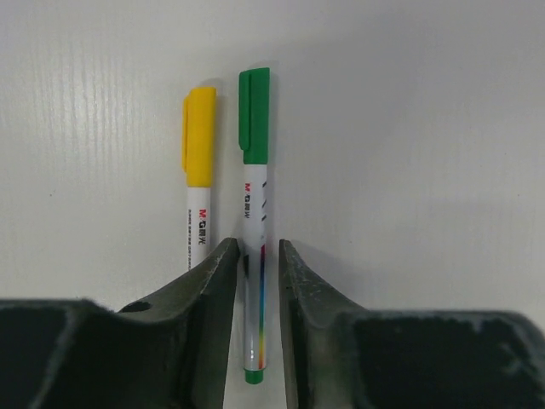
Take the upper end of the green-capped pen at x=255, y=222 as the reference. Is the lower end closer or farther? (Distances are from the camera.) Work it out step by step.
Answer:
Ends: lower x=256, y=383; upper x=254, y=68
Axis, upper to lower (right, down, forward): x=0.00, y=1.00, z=0.10
Result: farther
